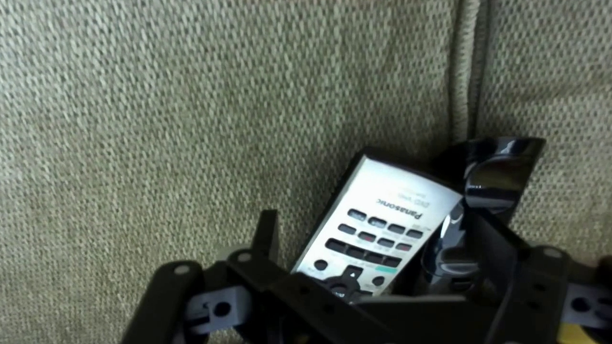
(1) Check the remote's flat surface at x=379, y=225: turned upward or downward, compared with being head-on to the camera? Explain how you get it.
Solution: Normal (right, down, forward): (0.00, 0.46, -0.89)
Result: Down
